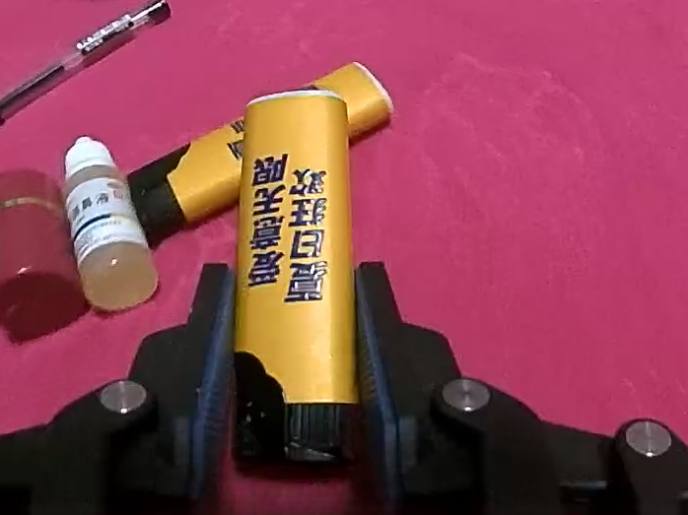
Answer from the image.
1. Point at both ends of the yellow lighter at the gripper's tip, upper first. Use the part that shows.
(x=294, y=88) and (x=291, y=463)
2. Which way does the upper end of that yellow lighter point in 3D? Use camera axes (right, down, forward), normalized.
[-0.02, -0.95, 0.30]
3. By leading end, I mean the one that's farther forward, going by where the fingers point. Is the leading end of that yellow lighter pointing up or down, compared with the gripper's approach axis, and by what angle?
45 degrees up.
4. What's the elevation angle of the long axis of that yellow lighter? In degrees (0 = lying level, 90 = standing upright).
12 degrees.
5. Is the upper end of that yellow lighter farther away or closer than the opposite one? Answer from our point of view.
Farther away.
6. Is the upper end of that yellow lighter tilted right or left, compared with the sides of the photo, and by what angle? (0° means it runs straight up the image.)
1 degree right.
